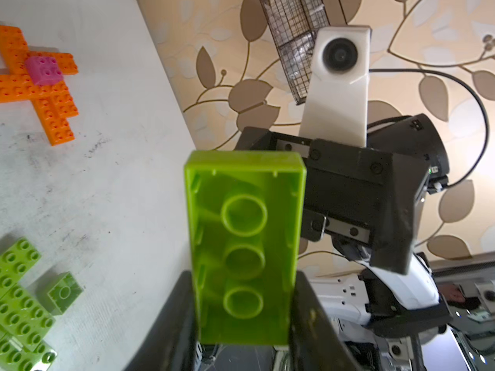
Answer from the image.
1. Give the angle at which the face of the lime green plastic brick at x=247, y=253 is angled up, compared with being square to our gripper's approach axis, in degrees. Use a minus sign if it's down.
11
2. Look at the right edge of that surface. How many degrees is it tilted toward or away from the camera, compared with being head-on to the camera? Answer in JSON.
{"direction": "away", "degrees": 1}
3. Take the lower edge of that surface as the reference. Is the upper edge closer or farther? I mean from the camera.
Closer
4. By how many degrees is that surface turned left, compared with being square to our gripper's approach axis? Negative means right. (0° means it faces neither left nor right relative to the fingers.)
0
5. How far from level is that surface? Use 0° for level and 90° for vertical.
75 deg
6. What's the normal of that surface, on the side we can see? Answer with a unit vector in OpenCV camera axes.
[0.02, 0.43, -0.90]
